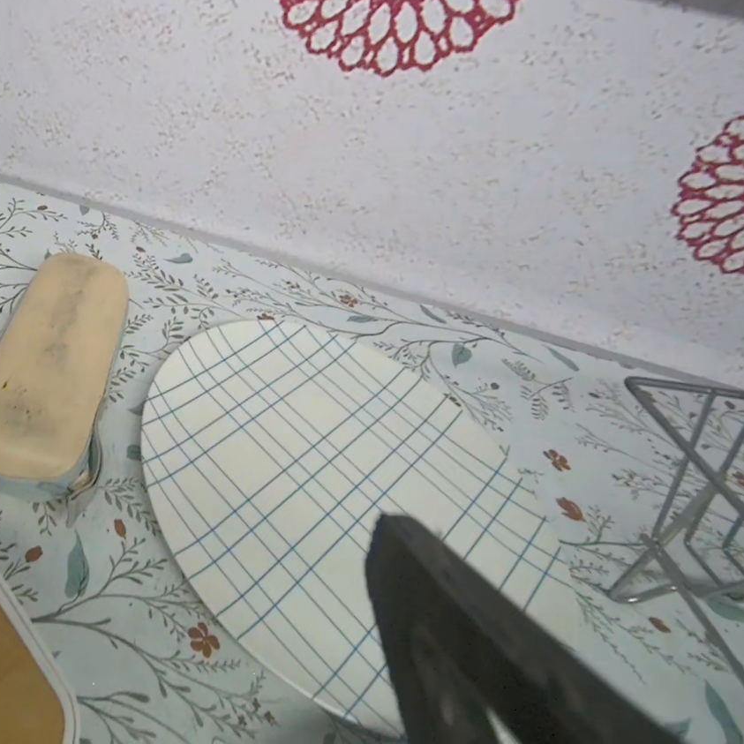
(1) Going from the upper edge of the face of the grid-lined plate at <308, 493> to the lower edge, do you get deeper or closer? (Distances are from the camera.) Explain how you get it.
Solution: Normal (right, down, forward): x=0.40, y=-0.70, z=-0.59
Result: closer
